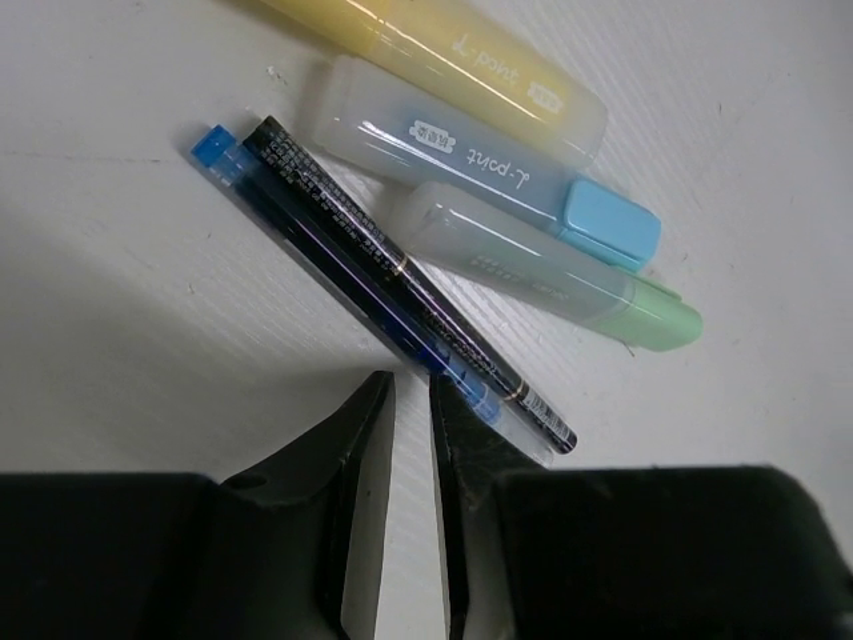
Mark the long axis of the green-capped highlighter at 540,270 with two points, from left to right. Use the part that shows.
396,206 and 696,341
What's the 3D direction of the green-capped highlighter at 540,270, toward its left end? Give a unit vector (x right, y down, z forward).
x=-0.85, y=-0.29, z=-0.44
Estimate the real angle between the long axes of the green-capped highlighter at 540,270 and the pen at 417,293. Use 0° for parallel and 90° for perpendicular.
23°
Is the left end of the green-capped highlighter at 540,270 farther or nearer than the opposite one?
Nearer
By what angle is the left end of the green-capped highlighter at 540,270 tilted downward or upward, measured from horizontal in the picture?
24° up
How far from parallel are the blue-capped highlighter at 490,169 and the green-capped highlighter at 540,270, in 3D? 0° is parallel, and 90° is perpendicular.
2°
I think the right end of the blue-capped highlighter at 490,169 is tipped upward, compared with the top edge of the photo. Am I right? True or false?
False
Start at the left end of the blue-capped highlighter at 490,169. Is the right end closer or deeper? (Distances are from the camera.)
Deeper
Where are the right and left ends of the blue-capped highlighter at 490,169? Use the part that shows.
657,249 and 321,90
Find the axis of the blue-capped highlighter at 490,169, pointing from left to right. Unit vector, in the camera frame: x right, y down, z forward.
x=0.86, y=0.25, z=0.44
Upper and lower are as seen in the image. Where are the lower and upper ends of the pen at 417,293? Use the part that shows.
572,448 and 255,130
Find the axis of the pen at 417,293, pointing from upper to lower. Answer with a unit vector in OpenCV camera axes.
x=0.64, y=0.62, z=0.45
